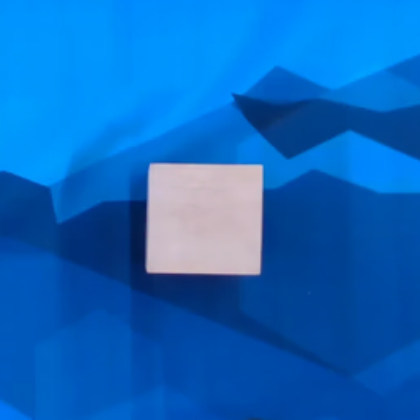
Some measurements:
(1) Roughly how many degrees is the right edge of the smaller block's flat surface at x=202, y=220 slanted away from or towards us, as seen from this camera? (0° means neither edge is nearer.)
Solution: Away by 2°.
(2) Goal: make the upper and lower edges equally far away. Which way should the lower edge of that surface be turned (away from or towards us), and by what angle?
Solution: Turn it towards us by 1°.
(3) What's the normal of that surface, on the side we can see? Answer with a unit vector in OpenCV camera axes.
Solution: (0.05, 0.01, -1.00)
